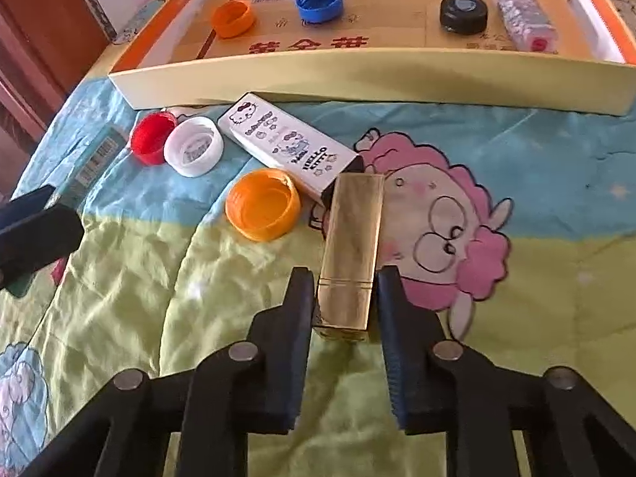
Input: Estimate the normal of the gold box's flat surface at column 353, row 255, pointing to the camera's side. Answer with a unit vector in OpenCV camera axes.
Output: x=-0.15, y=-0.35, z=-0.92
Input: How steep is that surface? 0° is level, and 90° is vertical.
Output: 7°
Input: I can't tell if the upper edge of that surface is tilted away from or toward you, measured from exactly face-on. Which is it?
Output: away from me
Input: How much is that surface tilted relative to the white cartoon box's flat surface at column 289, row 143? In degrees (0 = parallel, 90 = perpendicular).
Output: 7°
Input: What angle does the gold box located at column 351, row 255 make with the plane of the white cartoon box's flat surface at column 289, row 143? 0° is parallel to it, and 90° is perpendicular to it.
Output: 3°
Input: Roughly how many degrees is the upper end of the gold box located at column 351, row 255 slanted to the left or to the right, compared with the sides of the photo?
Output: 9° to the right
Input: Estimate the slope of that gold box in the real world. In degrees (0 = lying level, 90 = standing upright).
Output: 4°
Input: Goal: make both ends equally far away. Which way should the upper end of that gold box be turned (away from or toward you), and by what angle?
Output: turn it 19° toward me
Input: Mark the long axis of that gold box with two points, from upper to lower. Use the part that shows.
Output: column 363, row 172 and column 338, row 337
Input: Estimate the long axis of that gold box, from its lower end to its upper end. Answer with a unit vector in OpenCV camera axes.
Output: x=0.18, y=-0.93, z=0.33
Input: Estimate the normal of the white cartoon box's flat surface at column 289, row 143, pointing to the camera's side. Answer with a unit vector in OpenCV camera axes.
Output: x=-0.23, y=-0.42, z=-0.88
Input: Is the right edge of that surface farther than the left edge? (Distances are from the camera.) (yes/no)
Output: no
